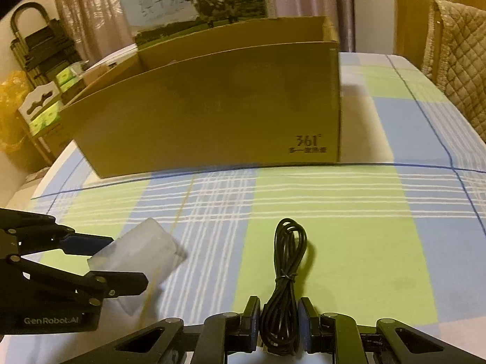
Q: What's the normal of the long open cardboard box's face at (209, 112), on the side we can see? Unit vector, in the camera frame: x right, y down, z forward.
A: (-0.20, 0.70, -0.69)
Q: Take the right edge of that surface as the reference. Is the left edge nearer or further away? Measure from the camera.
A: Further away
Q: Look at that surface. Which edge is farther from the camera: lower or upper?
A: Lower
